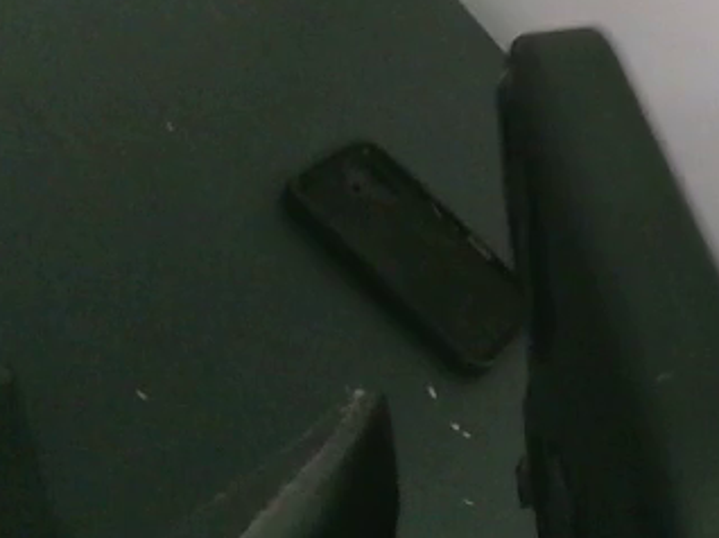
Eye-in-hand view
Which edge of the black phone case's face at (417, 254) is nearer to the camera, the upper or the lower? lower
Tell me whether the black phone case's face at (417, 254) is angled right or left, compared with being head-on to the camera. right
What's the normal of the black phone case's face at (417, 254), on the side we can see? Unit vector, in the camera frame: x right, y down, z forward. x=0.39, y=-0.56, z=-0.73
